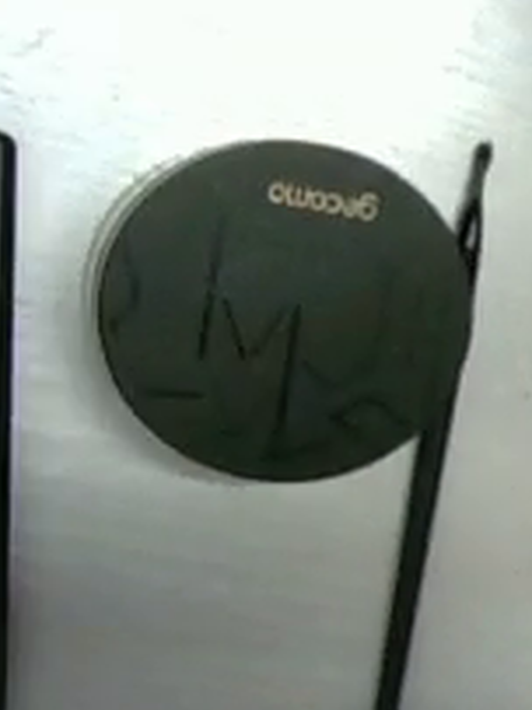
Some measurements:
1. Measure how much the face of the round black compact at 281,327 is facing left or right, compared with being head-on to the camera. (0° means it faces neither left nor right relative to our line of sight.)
right by 9 deg
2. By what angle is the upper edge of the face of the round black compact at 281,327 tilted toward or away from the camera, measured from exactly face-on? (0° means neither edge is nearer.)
toward by 7 deg
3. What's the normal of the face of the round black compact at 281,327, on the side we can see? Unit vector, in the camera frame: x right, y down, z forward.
x=0.14, y=0.14, z=-0.98
